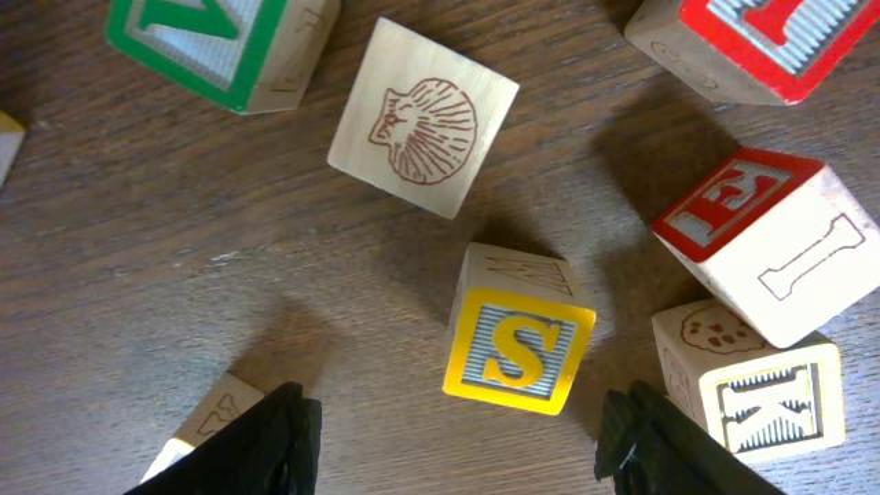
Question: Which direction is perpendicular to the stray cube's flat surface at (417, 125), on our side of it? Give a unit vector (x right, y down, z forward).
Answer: x=-0.07, y=0.34, z=-0.94

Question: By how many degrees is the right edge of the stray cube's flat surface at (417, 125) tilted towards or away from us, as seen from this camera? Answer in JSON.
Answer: {"direction": "towards", "degrees": 7}

